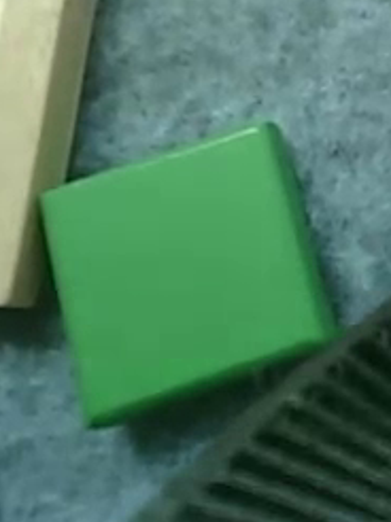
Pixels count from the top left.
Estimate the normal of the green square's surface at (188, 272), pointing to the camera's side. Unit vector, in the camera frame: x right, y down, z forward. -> x=-0.39, y=-0.10, z=-0.91
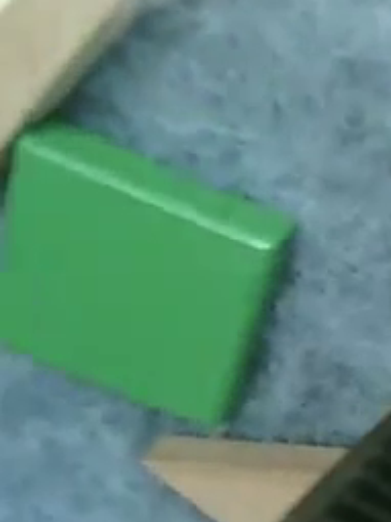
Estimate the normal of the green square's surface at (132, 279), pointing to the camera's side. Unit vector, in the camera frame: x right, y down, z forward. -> x=-0.42, y=0.47, z=-0.77
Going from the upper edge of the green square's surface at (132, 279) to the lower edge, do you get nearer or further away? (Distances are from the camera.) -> further away
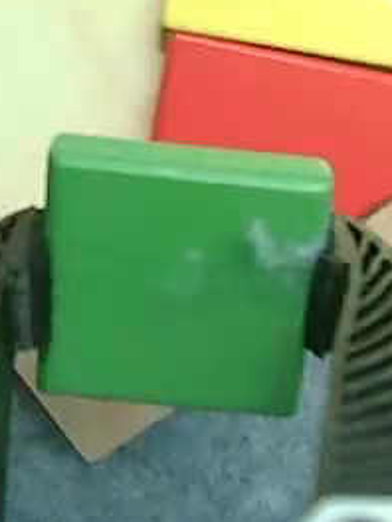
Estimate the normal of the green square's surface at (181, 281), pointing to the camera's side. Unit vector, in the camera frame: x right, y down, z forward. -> x=0.05, y=0.38, z=-0.92
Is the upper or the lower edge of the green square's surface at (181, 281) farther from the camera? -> lower
